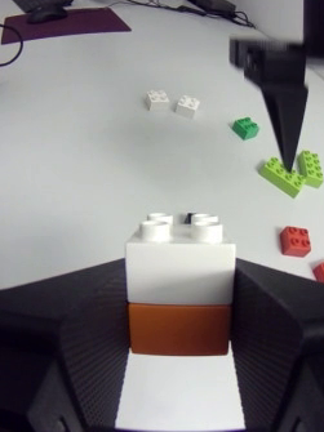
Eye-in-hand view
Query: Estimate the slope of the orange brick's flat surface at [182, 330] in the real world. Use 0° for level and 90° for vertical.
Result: 48°
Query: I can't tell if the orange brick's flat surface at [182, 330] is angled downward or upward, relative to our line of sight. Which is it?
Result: Down
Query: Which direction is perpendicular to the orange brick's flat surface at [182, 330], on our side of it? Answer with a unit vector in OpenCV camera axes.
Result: [-0.07, 0.19, -0.98]
